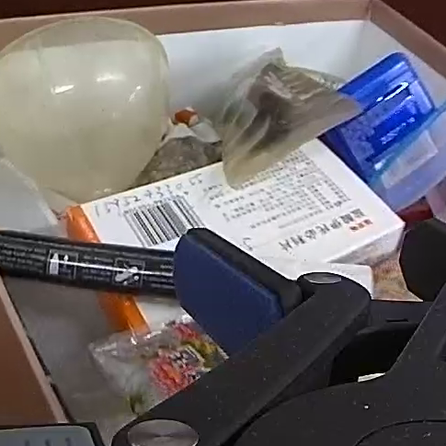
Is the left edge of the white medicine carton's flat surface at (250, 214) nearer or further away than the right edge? Nearer
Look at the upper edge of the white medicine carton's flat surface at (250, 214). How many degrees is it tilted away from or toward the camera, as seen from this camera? 50° away
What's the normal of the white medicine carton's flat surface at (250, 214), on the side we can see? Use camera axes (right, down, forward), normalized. [0.12, -0.75, -0.65]
